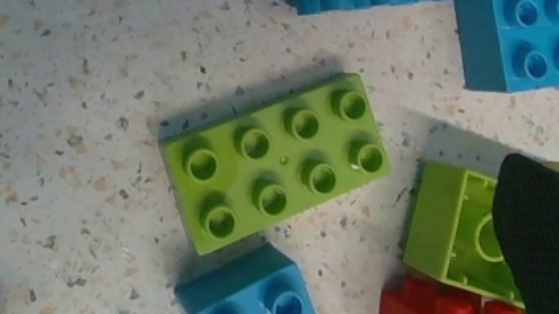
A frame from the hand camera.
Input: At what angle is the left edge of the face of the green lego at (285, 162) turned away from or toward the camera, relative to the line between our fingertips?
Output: 15° toward the camera.
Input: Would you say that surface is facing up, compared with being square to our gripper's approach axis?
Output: Yes.
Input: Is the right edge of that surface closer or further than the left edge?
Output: Further.
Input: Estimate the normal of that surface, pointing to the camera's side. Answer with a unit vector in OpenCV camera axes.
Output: [0.36, 0.07, -0.93]
